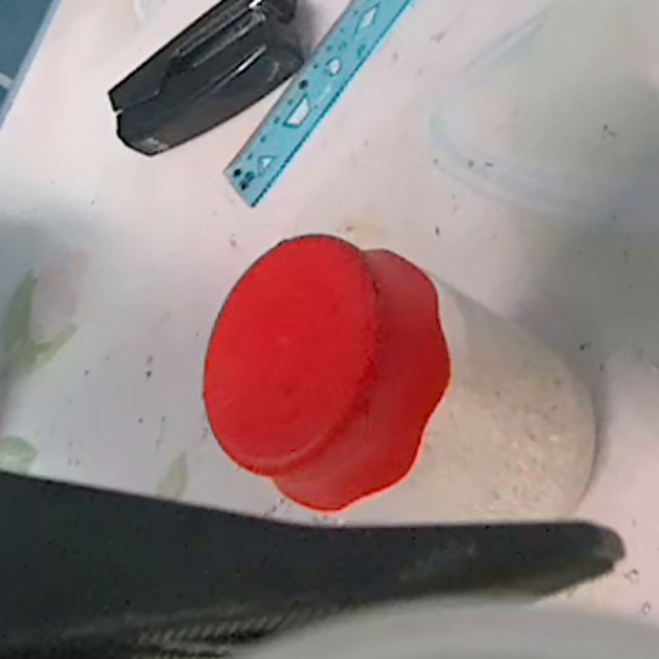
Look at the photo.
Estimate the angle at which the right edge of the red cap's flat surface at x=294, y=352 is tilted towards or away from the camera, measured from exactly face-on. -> 38° towards.
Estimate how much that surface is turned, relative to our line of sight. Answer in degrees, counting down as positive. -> -16
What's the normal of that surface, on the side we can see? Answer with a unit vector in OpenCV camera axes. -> [-0.57, -0.23, -0.78]
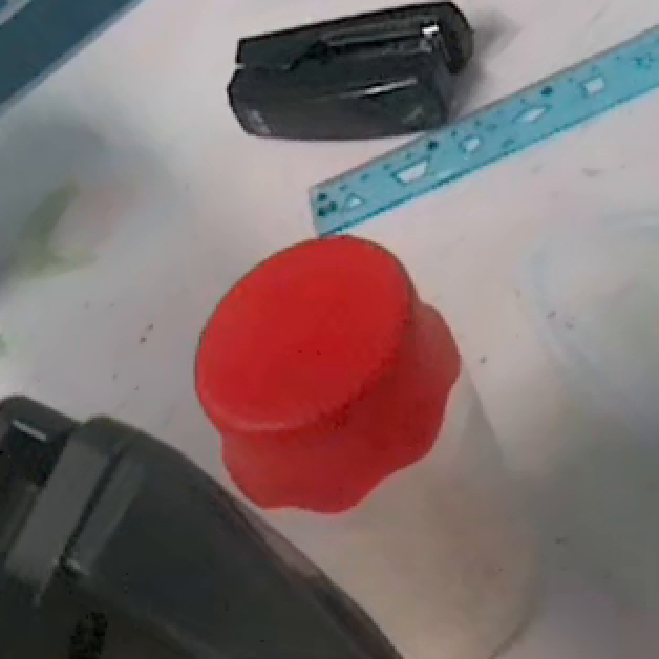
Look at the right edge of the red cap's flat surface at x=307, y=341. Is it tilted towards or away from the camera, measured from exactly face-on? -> Towards.
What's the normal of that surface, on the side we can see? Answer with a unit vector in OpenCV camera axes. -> [-0.36, -0.60, -0.71]
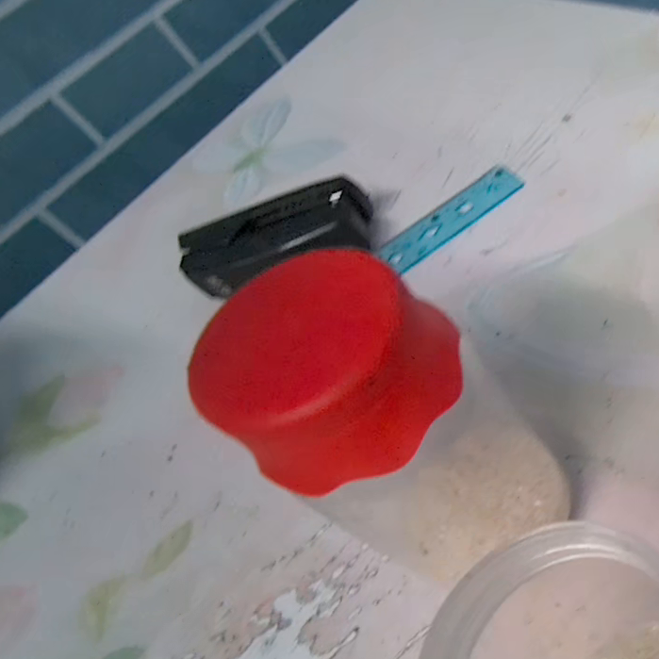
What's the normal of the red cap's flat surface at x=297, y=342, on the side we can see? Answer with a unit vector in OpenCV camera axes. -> [-0.53, -0.58, -0.62]
